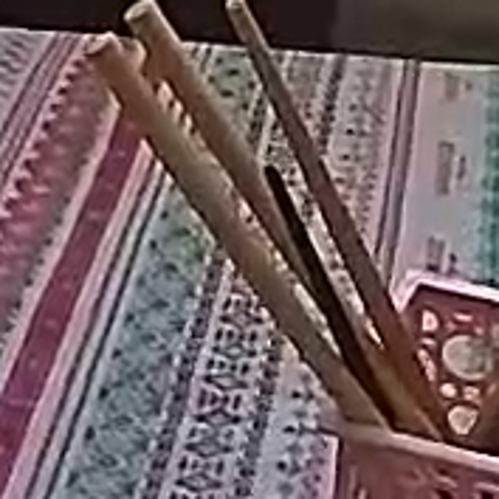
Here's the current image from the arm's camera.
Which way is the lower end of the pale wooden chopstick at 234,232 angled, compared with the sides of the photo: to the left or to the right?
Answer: Right
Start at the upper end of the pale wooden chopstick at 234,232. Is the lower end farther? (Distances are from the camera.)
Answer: Yes
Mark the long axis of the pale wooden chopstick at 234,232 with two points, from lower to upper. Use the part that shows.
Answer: 372,424 and 98,39
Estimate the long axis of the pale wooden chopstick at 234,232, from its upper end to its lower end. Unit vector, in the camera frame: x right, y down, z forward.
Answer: (0.51, 0.72, 0.47)
